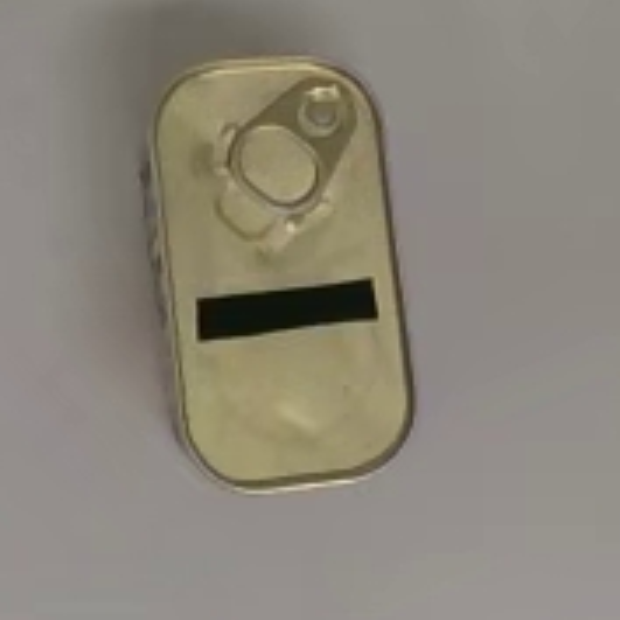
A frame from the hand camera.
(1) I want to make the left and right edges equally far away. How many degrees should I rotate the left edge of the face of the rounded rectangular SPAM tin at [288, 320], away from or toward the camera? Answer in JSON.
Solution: {"turn": "away", "degrees": 10}
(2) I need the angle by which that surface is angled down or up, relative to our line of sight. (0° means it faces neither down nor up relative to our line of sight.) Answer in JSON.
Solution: {"direction": "up", "degrees": 5}
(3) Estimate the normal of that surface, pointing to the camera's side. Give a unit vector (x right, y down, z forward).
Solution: [0.18, -0.10, -0.98]
